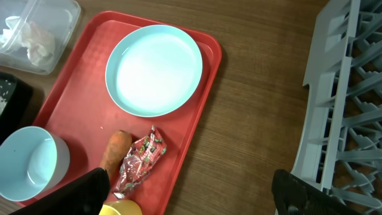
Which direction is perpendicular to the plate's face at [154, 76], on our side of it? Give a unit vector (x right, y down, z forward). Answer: (-0.13, -0.24, -0.96)
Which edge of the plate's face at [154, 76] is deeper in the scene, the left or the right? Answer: Left
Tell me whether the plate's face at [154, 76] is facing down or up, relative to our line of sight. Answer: Up
